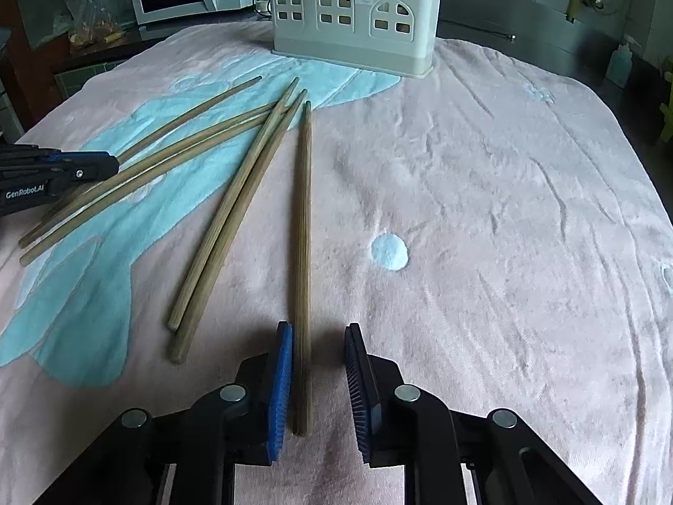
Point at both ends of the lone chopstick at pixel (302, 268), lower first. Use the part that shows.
(301, 435) and (306, 101)
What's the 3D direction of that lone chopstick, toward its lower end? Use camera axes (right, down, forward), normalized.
[0.05, 0.80, -0.60]
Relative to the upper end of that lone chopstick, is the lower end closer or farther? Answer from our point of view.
closer
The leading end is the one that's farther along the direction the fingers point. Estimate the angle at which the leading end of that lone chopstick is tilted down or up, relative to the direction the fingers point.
38 degrees up
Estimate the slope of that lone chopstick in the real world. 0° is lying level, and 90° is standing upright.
0 degrees
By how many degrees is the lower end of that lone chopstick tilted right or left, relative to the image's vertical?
1 degree left
